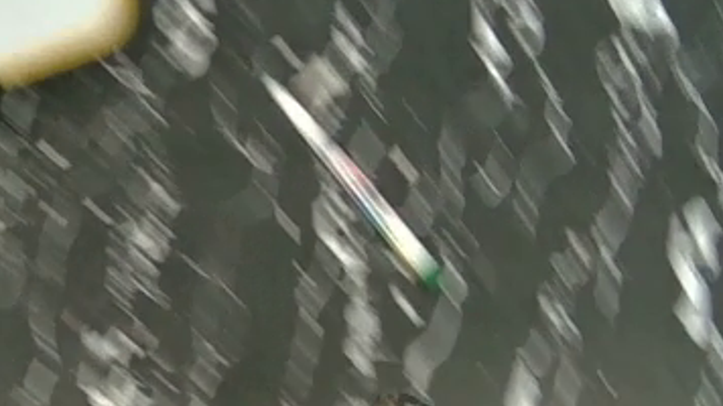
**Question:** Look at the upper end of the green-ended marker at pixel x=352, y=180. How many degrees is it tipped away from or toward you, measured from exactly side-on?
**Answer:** 31° away from me

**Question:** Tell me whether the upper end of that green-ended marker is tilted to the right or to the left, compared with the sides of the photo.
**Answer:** To the left

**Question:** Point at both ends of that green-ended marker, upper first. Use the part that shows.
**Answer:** x=265, y=75 and x=440, y=287

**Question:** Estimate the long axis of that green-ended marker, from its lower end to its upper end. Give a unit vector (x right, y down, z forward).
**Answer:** (-0.55, -0.68, 0.49)

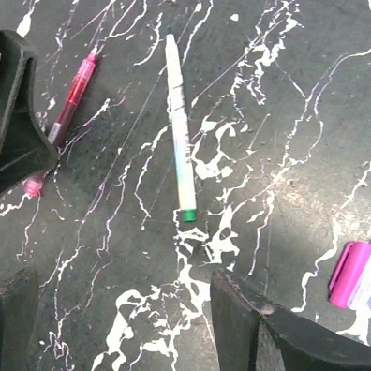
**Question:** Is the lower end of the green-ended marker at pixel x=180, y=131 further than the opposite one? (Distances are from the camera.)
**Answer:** No

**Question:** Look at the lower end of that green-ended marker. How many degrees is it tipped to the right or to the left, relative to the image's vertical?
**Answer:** 6° to the right

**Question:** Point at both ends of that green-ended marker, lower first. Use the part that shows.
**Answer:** x=189, y=221 and x=170, y=33

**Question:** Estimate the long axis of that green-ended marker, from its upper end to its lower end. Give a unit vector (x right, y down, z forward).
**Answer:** (0.10, 0.98, -0.15)

